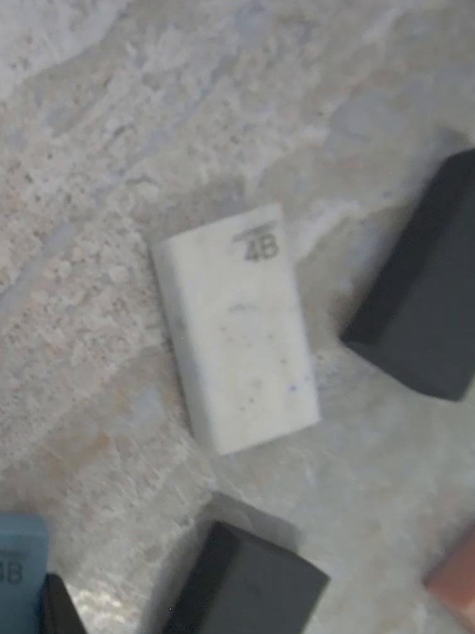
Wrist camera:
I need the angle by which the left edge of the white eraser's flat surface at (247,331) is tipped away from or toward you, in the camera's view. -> Toward by 34 degrees
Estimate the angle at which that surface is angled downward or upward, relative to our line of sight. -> Down by 6 degrees
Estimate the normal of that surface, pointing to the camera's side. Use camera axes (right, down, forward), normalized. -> (0.54, 0.05, -0.84)
